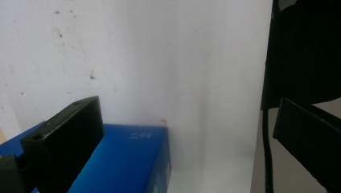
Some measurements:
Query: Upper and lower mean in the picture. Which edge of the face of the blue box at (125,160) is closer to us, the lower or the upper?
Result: lower
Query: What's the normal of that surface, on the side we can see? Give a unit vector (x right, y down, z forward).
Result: (-0.06, -0.92, -0.38)
